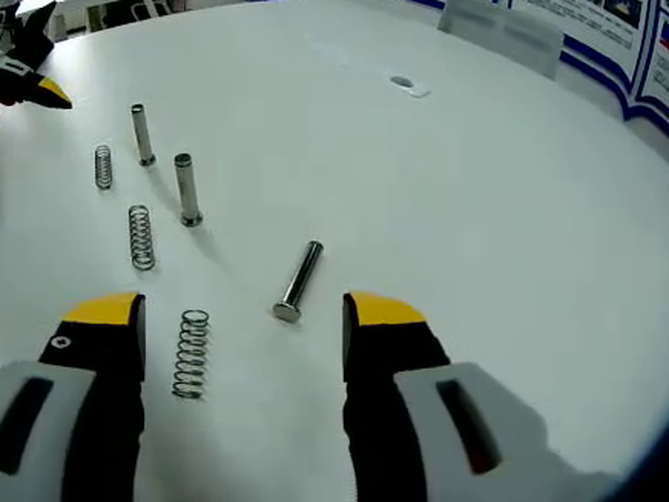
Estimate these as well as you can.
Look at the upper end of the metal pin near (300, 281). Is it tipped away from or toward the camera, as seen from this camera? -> away
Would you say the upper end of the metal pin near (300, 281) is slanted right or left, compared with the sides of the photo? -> right
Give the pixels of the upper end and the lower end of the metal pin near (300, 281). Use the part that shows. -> (317, 242) and (281, 319)
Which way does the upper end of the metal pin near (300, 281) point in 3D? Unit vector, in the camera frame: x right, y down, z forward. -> [0.24, -0.68, 0.69]
